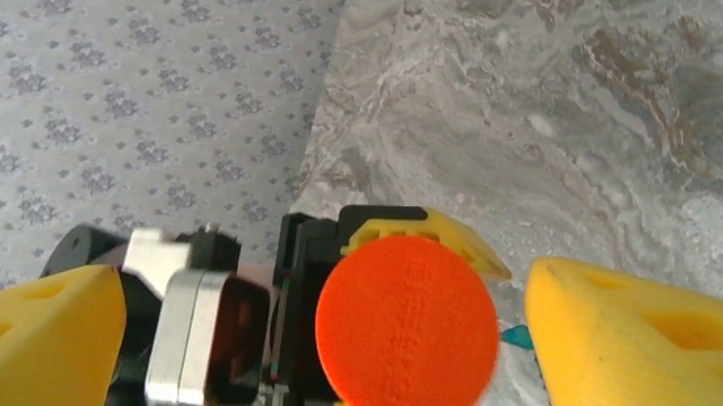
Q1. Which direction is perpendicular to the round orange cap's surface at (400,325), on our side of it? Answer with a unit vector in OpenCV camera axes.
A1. x=-0.05, y=-0.28, z=-0.96

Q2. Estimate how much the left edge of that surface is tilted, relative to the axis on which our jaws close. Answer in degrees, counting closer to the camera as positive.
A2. -6

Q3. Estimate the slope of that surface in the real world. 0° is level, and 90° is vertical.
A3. 51°

